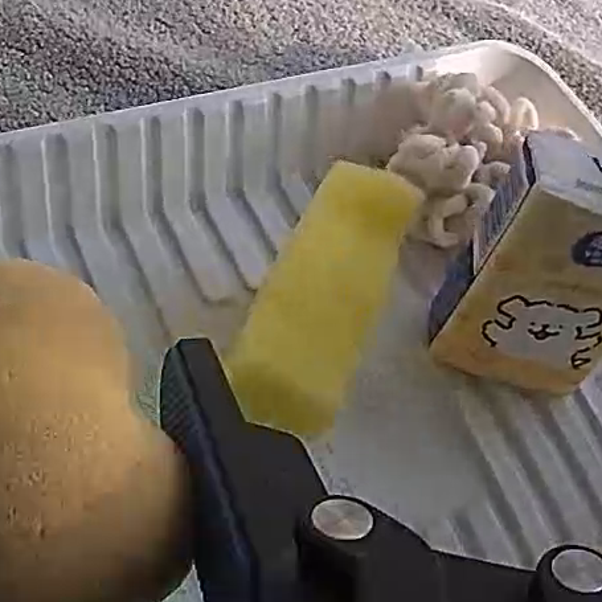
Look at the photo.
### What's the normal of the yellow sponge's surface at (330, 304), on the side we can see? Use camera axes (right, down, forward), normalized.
[0.37, -0.42, -0.83]

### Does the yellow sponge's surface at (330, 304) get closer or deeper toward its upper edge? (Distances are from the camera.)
deeper

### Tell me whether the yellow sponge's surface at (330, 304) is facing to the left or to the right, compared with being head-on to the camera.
right

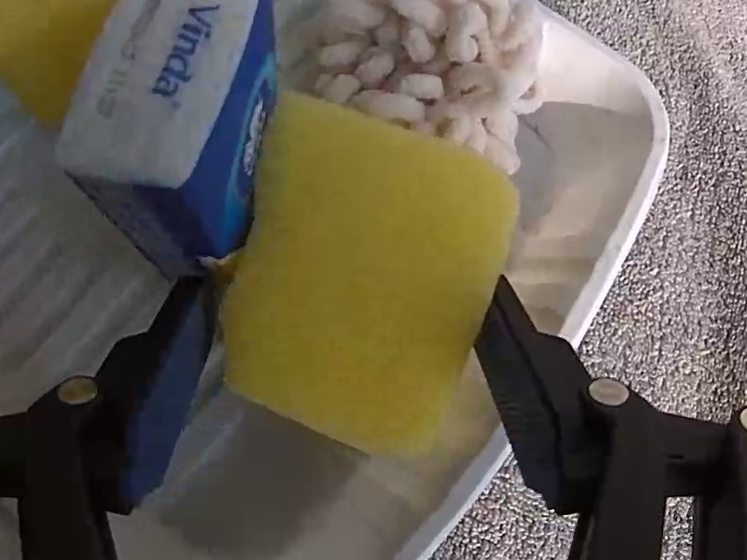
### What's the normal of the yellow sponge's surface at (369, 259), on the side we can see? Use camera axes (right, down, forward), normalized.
[-0.05, -0.06, -1.00]

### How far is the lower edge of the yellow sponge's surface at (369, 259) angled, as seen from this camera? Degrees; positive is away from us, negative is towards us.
-6

